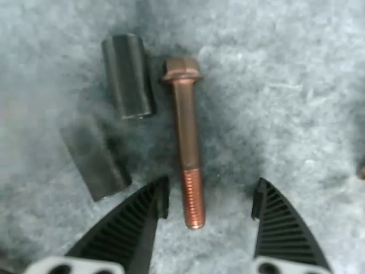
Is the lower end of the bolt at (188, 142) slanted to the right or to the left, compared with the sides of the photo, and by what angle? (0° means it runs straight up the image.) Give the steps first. Ends: lower (196, 228); upper (179, 56)
Result: Right by 6°
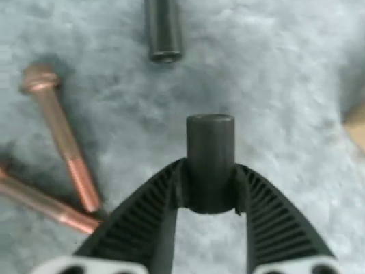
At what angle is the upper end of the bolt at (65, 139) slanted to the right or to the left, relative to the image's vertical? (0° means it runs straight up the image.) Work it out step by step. Ends: upper (32, 65); lower (96, 210)
Result: Left by 24°
